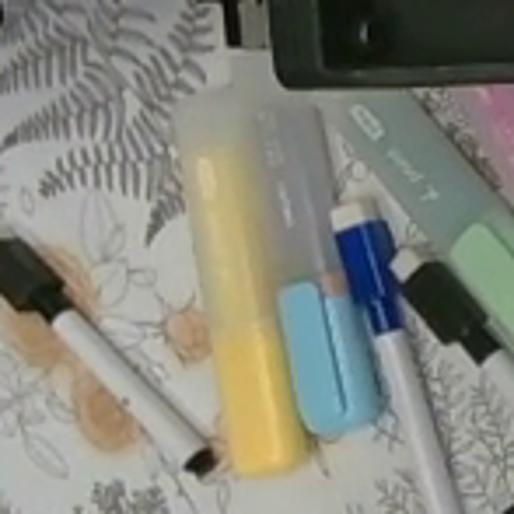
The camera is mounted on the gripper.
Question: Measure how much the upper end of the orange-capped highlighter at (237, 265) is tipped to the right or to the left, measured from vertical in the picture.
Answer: left by 7 degrees

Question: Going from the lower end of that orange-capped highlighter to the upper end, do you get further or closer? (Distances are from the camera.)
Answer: further

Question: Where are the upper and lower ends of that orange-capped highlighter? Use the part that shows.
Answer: (211, 56) and (264, 475)

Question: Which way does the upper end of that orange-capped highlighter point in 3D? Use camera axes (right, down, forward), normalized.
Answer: [-0.13, -0.98, 0.15]

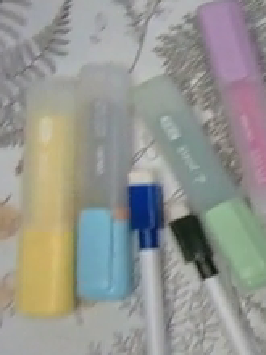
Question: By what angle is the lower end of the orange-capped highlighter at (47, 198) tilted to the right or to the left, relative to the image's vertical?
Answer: left by 1 degree

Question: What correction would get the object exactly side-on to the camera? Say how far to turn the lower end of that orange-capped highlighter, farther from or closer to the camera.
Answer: turn it farther from the camera by 8 degrees

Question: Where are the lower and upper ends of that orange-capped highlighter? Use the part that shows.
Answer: (44, 317) and (50, 77)

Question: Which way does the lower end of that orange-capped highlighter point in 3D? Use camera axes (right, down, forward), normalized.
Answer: [-0.04, 0.99, -0.16]

